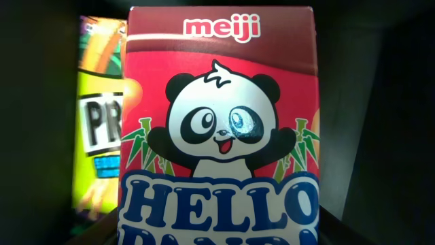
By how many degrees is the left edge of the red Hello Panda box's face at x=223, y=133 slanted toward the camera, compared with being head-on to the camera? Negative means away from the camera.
3
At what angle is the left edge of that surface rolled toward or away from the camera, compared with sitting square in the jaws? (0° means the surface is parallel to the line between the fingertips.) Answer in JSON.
{"direction": "toward", "degrees": 1}
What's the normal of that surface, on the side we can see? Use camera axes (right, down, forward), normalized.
(0.02, -0.13, -0.99)
